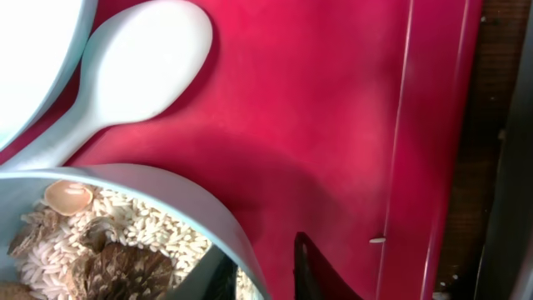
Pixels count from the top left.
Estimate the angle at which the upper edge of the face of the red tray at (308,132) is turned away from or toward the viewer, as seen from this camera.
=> 9° toward.
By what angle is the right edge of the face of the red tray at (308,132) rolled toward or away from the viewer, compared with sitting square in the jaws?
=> 1° away.
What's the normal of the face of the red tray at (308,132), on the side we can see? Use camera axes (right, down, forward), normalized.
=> x=0.02, y=0.22, z=-0.98
